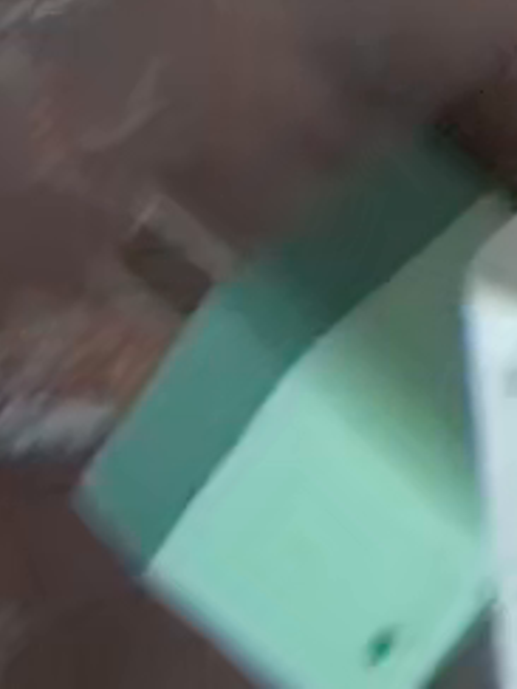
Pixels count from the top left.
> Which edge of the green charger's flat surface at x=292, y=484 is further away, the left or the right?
the left edge
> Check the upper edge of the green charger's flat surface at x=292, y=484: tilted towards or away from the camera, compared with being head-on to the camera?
towards the camera
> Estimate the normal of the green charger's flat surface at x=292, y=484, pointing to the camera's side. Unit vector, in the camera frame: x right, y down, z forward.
x=-0.67, y=0.53, z=-0.52
